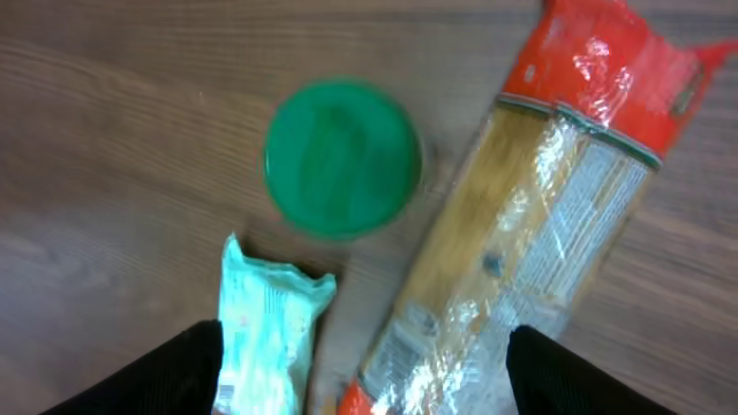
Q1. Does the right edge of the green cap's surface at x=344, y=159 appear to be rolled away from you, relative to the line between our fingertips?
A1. no

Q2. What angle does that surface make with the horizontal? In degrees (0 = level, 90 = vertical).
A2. 1 degree

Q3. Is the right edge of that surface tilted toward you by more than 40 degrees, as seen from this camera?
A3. no

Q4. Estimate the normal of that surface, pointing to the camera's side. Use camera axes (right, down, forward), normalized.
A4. (-0.25, 0.09, -0.97)

